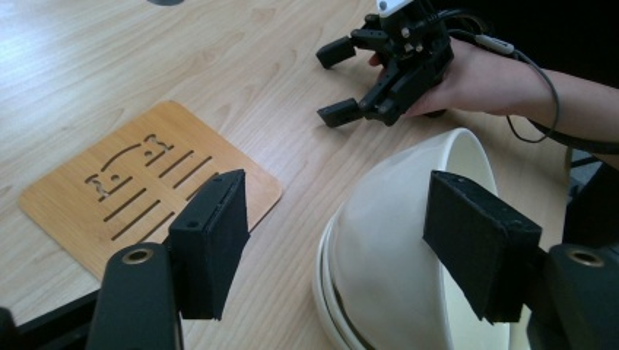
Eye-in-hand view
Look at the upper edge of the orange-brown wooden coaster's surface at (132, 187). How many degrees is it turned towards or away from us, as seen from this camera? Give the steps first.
Normal (right, down, forward): (0.23, -0.49, -0.84)
Result: 28° away from us
